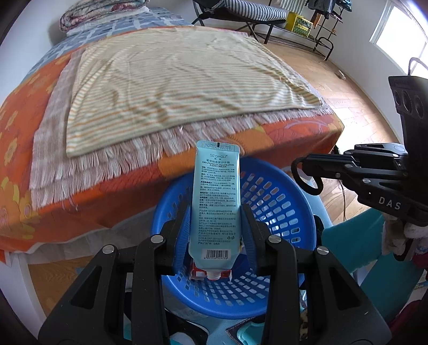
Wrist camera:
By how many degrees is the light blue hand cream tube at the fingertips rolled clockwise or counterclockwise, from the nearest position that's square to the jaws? 3 degrees CW
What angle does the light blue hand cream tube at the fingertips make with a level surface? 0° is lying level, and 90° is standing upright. 2 degrees
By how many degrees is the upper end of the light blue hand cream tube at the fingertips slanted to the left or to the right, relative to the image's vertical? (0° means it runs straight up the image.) 2 degrees right
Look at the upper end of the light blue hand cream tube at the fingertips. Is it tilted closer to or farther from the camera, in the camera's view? farther
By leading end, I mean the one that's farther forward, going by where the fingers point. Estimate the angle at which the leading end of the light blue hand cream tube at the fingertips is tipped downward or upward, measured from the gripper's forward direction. 48 degrees up
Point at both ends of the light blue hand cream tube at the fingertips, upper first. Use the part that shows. (218, 141) and (213, 279)
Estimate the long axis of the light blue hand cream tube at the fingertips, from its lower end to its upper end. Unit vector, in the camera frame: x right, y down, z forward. (0.04, -0.91, 0.41)
